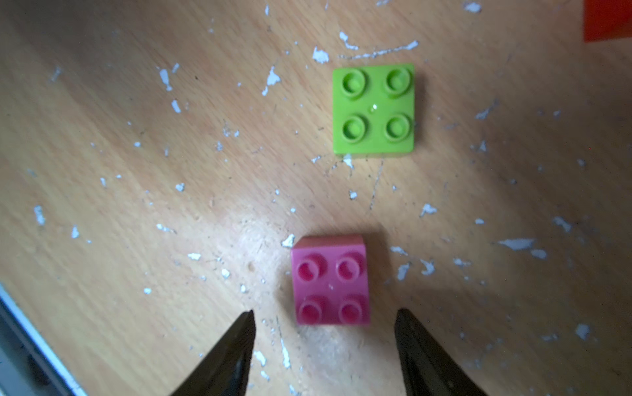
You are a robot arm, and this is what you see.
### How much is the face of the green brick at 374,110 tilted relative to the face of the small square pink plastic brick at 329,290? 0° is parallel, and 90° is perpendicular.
4°

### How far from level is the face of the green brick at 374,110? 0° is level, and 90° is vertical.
4°

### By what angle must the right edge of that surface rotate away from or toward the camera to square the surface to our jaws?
turn it away from the camera by 6°

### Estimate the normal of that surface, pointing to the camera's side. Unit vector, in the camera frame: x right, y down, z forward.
x=-0.11, y=0.12, z=-0.99

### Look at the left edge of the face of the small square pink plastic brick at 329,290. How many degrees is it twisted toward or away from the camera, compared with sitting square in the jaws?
away by 5°

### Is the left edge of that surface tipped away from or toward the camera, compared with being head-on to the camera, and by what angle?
away by 3°

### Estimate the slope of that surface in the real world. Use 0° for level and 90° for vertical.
1°

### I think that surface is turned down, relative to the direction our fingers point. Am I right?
no

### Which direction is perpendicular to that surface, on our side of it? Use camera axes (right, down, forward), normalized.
x=-0.10, y=0.05, z=-0.99

